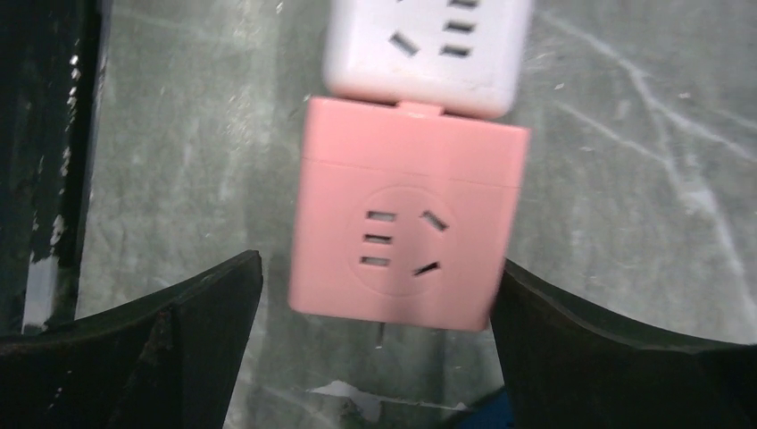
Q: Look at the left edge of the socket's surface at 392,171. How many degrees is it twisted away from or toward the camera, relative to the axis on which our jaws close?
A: Toward the camera by 3 degrees.
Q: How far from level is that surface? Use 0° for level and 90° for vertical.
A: 7 degrees.
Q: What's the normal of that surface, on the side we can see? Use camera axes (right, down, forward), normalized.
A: [0.03, 0.20, -0.98]
